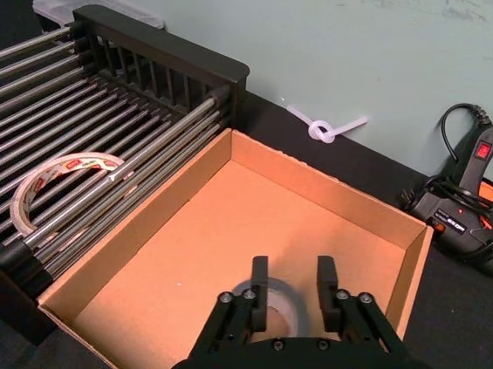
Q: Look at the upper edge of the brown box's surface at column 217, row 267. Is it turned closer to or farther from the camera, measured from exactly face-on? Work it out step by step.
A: Normal (right, down, forward): x=0.04, y=-0.65, z=-0.76
Result: farther
